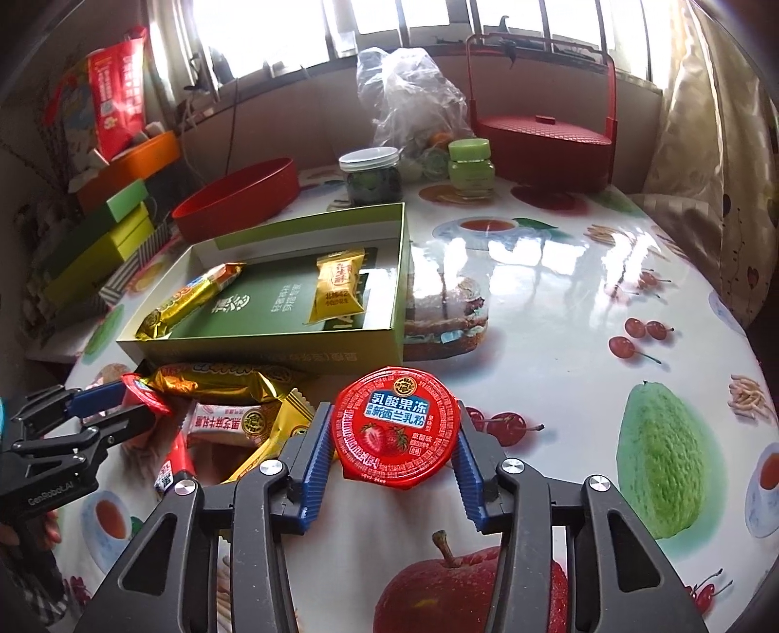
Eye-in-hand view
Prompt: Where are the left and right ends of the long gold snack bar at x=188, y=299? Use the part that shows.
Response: x=137, y=340 and x=242, y=262

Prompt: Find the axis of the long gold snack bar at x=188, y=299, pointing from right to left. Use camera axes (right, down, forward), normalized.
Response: (-0.31, 0.53, -0.79)

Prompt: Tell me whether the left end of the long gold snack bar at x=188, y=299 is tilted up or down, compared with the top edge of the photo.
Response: Down

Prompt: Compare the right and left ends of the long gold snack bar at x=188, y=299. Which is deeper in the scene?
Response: The right end

